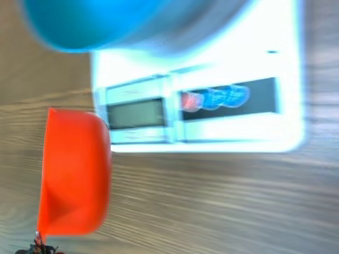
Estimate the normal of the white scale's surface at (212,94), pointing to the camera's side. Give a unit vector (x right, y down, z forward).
[-0.46, 0.10, -0.88]

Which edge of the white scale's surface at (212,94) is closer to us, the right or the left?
the right edge

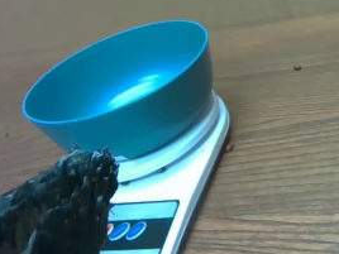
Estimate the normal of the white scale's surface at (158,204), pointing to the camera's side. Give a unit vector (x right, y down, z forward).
[-0.38, -0.71, -0.59]

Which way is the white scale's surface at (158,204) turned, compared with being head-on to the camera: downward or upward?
upward

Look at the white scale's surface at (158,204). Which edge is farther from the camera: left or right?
the left edge

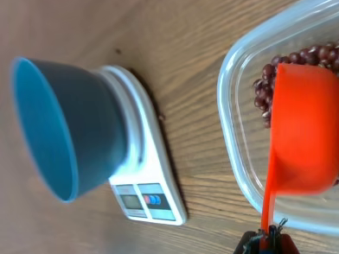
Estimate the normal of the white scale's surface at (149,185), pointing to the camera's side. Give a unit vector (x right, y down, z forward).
[-0.79, 0.27, -0.55]

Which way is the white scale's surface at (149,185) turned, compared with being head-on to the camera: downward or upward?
downward

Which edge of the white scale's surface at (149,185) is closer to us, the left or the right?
the right edge

